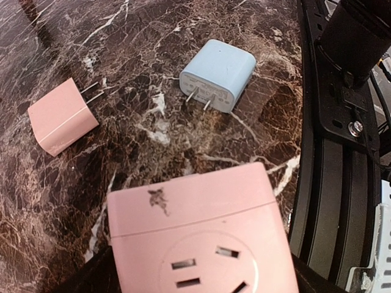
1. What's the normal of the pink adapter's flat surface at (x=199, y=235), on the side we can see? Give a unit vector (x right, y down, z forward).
[0.02, -0.35, -0.93]
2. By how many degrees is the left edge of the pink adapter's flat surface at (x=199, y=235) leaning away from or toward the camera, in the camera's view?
Toward the camera by 2 degrees
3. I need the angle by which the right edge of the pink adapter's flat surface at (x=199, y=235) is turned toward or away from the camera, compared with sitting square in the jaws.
Away from the camera by 1 degree
